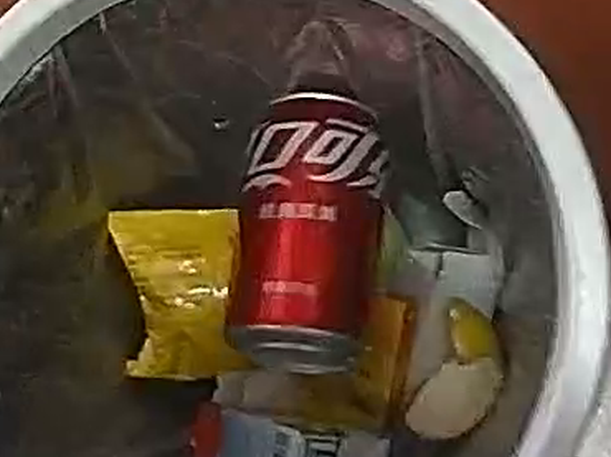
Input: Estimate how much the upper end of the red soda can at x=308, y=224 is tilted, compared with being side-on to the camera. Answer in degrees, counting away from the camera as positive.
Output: 13
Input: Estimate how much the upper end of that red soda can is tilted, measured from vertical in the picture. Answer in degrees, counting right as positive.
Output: 7
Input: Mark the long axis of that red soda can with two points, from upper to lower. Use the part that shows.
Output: x=327, y=72 and x=291, y=376
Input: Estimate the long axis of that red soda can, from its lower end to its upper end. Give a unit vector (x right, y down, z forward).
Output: [0.12, -0.97, 0.22]
